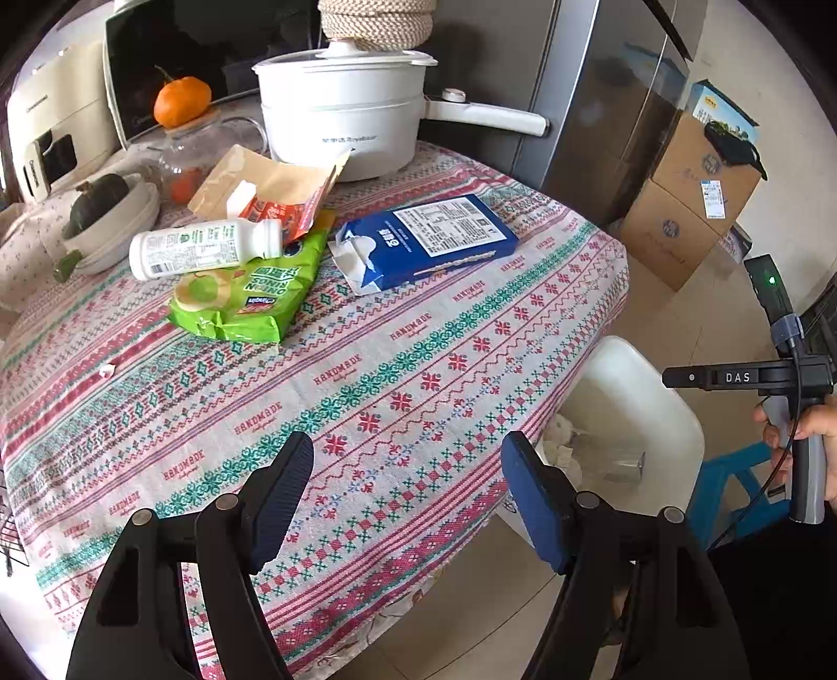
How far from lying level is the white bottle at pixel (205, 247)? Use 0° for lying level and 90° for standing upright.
7 degrees

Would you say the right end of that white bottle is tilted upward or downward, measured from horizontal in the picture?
Up

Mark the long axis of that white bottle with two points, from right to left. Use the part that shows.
(282, 236) and (129, 264)

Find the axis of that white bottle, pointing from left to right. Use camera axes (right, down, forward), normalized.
x=0.93, y=-0.11, z=0.35

